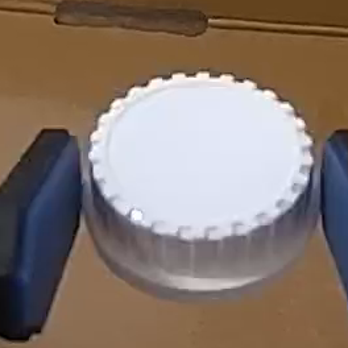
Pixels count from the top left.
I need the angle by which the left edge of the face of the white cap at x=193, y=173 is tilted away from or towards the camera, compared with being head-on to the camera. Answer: 2° towards the camera
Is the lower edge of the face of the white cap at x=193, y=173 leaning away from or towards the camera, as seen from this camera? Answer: towards the camera
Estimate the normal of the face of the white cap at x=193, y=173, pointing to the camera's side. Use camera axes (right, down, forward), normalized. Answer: [0.01, -0.66, -0.75]
